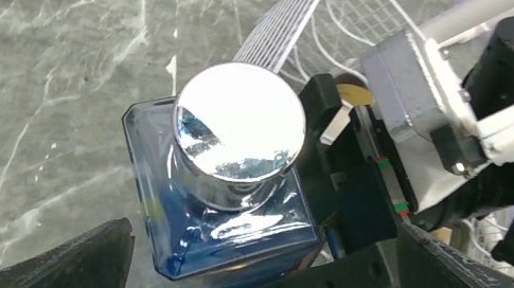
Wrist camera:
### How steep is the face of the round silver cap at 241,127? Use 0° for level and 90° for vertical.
20°

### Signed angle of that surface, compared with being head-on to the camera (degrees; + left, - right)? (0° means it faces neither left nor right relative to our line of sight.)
-13

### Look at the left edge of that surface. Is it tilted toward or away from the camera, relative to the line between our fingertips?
toward

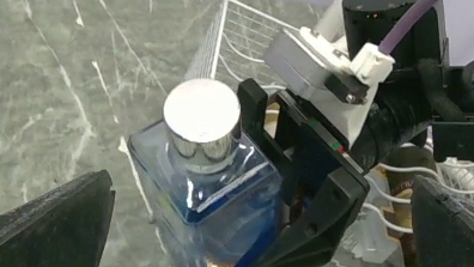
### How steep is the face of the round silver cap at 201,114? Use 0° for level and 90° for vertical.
23°

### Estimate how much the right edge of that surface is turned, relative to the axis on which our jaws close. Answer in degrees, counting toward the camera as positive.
-8

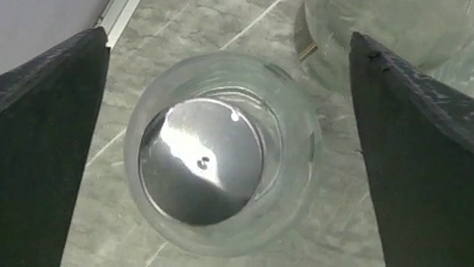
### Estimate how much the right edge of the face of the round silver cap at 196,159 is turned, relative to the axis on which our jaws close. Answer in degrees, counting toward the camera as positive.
-2

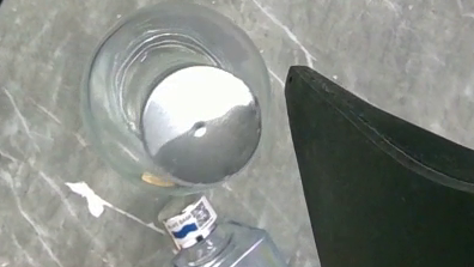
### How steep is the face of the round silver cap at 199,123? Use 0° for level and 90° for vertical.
1°

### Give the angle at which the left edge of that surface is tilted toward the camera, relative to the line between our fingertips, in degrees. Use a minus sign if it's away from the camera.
2

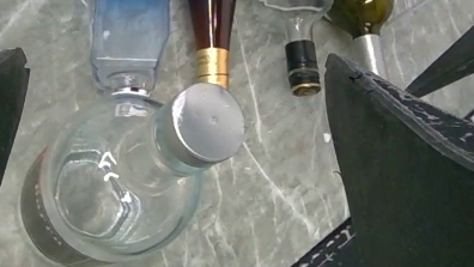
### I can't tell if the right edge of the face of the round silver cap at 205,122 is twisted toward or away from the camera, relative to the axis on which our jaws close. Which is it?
away

